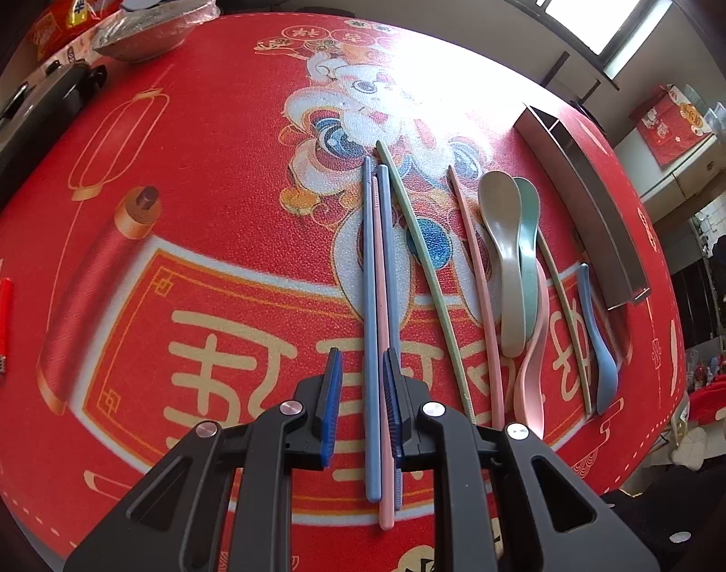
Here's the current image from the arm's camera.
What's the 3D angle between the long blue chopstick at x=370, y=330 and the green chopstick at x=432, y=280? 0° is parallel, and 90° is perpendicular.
14°
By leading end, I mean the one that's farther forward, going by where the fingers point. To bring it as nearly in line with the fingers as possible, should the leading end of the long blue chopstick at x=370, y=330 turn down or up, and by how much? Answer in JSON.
{"turn": "down", "degrees": 53}
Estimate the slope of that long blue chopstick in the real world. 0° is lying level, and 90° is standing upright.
1°
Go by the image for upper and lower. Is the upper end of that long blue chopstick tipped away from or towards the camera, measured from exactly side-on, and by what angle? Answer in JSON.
{"direction": "away", "degrees": 18}
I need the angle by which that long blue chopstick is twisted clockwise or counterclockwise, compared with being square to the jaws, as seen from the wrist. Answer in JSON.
{"direction": "counterclockwise", "degrees": 1}
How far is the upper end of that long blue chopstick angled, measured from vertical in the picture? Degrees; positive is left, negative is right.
1
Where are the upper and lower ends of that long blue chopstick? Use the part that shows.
x=365, y=156 and x=372, y=502
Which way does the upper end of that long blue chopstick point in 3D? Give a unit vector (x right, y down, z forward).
(-0.01, -0.93, 0.36)
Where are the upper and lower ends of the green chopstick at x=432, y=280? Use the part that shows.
x=379, y=140 and x=472, y=424
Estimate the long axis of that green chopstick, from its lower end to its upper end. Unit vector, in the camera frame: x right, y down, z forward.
(-0.24, -0.93, 0.28)
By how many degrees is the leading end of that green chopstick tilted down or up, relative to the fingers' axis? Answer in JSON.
{"direction": "up", "degrees": 57}
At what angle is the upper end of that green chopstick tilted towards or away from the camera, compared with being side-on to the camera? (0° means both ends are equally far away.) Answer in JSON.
{"direction": "away", "degrees": 18}
